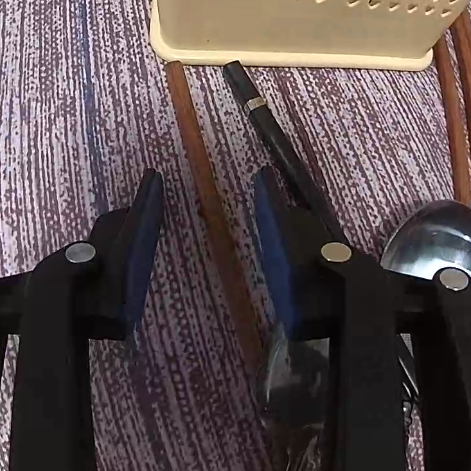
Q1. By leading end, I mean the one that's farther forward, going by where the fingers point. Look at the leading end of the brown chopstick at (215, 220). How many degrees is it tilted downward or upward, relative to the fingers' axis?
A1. 42° upward

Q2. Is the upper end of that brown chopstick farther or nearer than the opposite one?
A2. Farther

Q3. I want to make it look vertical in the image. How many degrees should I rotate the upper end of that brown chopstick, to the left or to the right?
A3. Turn it 16° to the right

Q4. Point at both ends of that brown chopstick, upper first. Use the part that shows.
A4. (172, 62) and (262, 375)

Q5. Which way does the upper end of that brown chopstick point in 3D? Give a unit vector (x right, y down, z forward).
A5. (-0.28, -0.95, 0.14)

